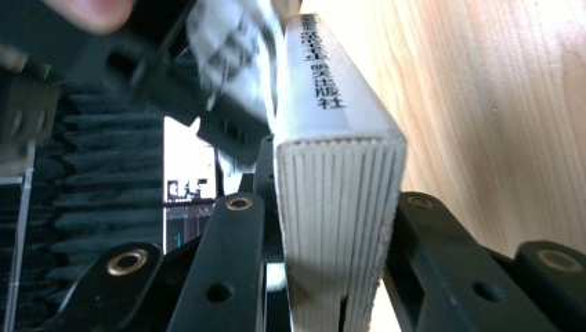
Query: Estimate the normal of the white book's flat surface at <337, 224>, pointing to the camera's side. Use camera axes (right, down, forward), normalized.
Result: (-0.03, 0.50, -0.87)
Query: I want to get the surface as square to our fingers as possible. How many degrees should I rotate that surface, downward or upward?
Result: turn it 13 degrees upward
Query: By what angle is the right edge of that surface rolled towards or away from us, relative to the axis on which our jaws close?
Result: 2 degrees towards us
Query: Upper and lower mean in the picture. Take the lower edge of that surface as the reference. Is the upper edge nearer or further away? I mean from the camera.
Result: nearer
